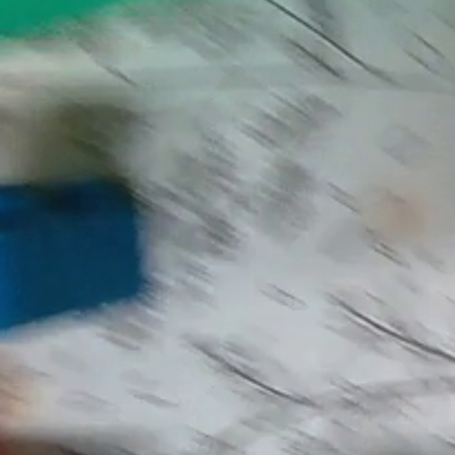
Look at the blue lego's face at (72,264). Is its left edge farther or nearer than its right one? Nearer.
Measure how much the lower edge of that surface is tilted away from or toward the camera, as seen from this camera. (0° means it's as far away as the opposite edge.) Away by 3°.
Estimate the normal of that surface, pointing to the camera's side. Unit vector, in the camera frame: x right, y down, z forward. [0.81, 0.02, -0.59]
